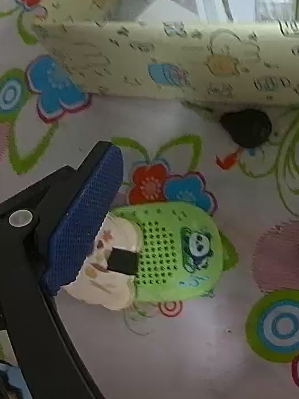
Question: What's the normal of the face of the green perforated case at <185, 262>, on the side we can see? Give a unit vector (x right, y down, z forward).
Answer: [-0.30, -0.16, -0.94]

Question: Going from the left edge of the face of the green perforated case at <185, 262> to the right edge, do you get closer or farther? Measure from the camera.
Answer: closer

